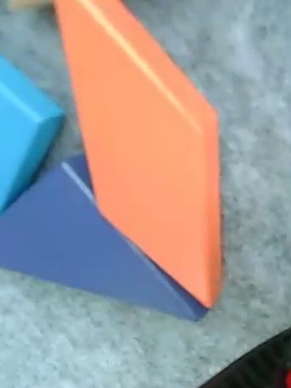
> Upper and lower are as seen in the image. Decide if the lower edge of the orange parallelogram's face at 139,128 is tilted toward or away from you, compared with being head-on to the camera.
away
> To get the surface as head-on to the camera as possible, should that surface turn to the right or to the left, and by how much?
turn it right by 31°
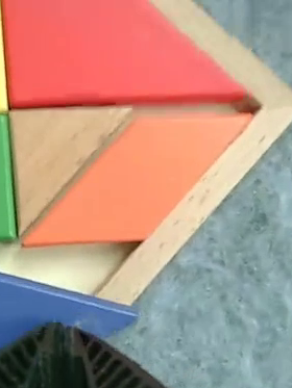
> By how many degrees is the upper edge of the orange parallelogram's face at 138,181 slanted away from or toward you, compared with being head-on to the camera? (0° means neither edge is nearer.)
away by 10°
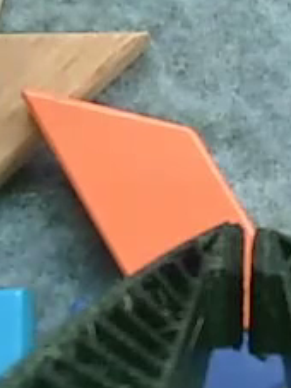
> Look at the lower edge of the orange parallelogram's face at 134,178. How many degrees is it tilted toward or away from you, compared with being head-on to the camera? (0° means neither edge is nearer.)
toward by 13°
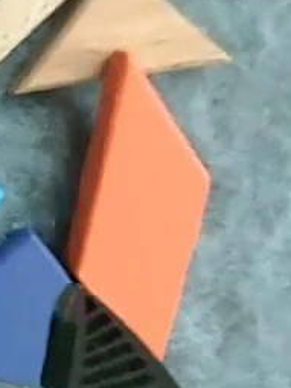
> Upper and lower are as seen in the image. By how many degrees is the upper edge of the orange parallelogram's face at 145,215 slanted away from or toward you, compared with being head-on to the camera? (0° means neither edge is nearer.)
toward by 18°
